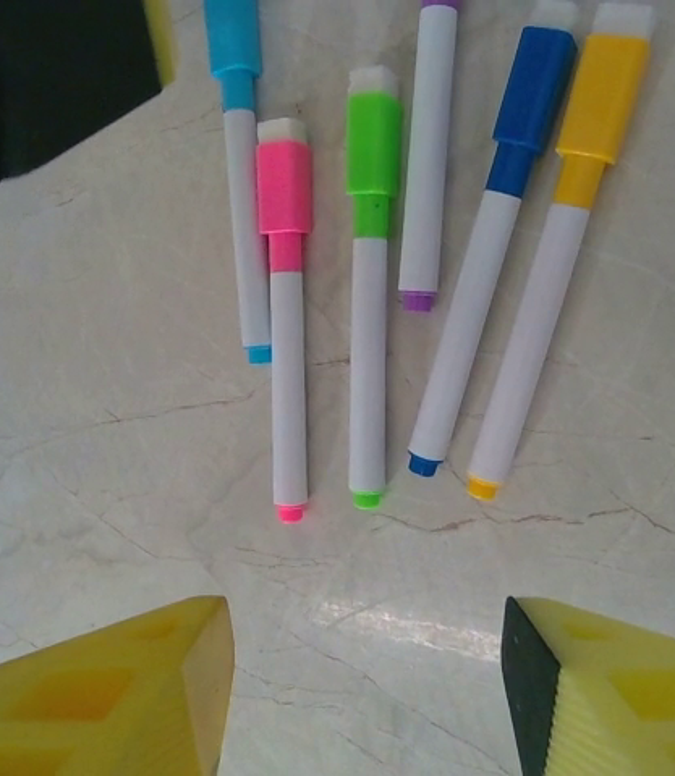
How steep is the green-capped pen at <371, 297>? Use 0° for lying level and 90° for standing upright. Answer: 4°.
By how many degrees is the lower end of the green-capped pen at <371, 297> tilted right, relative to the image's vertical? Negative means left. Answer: -2
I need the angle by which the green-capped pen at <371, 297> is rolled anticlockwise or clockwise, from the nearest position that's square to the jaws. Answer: Clockwise by 2°.
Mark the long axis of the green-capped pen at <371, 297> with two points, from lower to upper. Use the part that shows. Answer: <364, 508> and <377, 67>
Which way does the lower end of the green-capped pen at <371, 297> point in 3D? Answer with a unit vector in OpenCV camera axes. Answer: x=-0.02, y=0.98, z=0.22
